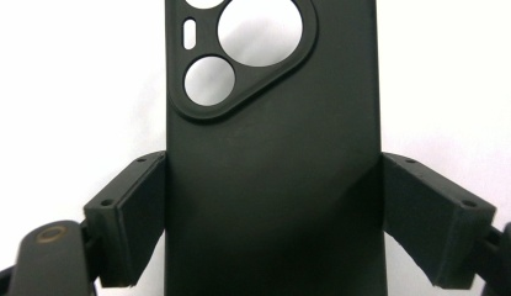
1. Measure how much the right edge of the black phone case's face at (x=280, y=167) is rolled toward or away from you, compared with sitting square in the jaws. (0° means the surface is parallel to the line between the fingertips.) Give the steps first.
Normal (right, down, forward): (0.04, -0.03, -1.00)
Line between the fingertips: (1.00, 0.00, 0.02)
Result: away from me by 1 degree
